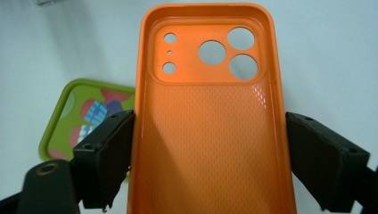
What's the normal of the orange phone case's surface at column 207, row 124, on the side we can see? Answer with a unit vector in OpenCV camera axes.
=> [-0.03, -0.26, -0.96]
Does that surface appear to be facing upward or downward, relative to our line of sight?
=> up
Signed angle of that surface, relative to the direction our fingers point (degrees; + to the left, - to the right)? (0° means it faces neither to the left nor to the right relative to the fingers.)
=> 3
